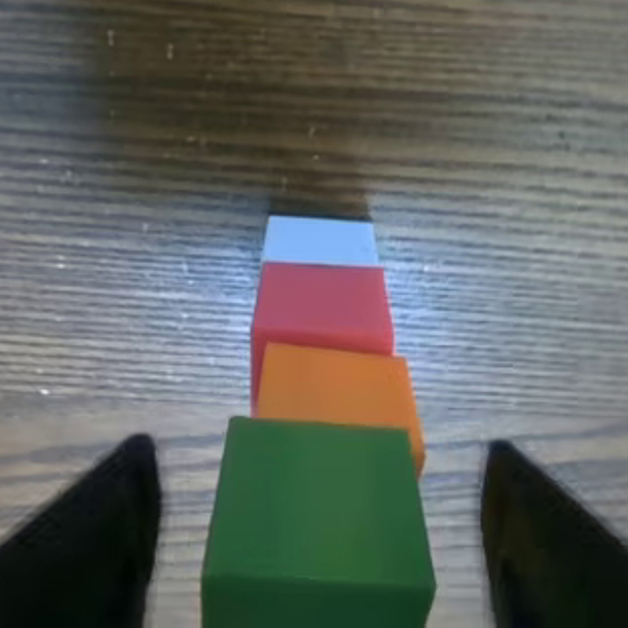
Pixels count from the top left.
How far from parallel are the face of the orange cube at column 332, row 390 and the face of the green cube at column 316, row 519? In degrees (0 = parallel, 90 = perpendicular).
4°

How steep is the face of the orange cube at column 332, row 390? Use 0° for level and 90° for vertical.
87°

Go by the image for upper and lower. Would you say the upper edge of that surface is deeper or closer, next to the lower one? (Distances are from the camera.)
deeper

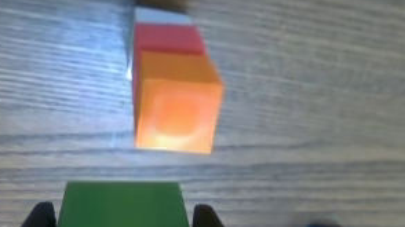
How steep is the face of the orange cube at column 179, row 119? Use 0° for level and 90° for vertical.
3°

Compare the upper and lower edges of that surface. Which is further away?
the lower edge

